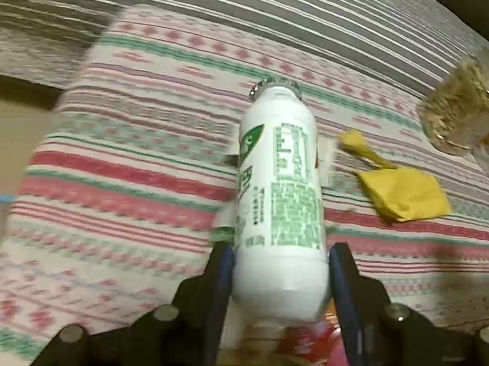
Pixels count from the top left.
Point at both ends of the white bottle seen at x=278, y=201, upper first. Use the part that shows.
x=276, y=79 and x=279, y=323
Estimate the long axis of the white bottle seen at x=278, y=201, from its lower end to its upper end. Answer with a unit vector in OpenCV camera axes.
x=0.04, y=-0.87, z=0.49
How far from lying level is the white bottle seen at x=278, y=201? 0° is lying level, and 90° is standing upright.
2°
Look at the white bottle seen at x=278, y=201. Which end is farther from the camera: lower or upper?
Upper
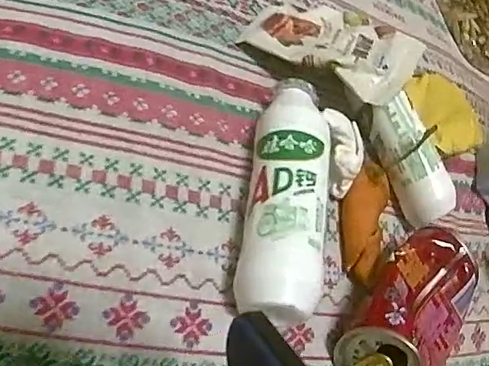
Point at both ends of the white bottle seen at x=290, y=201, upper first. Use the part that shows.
x=296, y=79 and x=272, y=322
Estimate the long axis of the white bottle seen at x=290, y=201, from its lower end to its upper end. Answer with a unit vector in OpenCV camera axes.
x=0.13, y=-0.84, z=0.53
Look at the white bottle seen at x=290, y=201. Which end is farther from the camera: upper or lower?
Upper
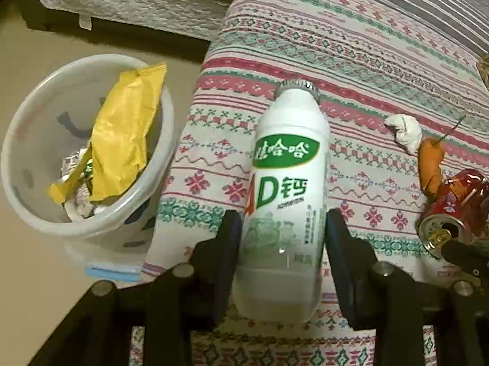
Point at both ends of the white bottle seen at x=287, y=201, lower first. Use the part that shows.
x=275, y=321 and x=298, y=79
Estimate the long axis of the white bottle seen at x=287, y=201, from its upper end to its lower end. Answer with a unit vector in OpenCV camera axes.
x=-0.14, y=0.95, z=-0.27
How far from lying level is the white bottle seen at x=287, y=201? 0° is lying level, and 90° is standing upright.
6°
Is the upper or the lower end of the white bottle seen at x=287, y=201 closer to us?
Lower
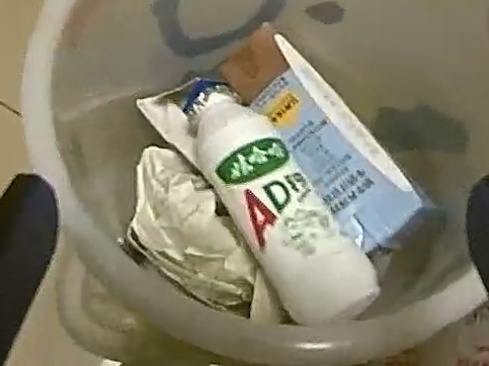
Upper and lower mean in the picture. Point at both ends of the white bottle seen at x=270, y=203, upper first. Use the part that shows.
x=194, y=83 and x=349, y=320
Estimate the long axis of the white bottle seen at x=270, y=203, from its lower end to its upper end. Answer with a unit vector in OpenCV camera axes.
x=-0.47, y=-0.75, z=0.46
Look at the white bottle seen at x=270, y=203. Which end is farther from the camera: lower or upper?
Upper
